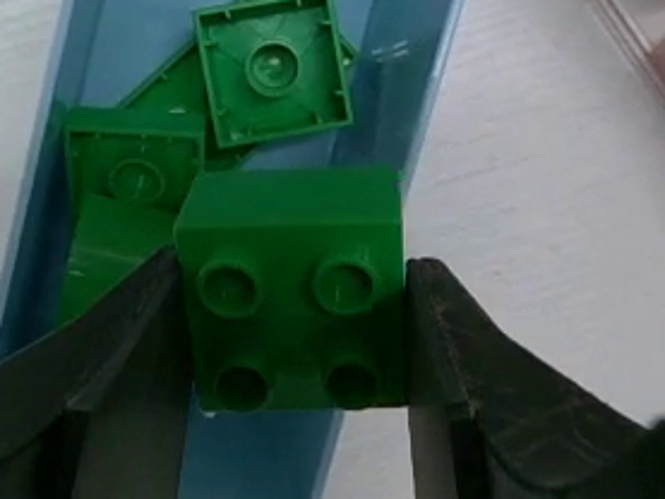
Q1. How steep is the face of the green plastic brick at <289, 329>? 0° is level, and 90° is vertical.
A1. 17 deg.

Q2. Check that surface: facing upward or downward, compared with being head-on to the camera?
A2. Downward.

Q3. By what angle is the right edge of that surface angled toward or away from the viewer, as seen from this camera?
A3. 6 deg toward the viewer.

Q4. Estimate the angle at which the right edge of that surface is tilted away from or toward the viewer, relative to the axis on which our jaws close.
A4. 2 deg toward the viewer.

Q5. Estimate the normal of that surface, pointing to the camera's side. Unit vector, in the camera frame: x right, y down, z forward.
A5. (-0.04, 0.45, -0.89)

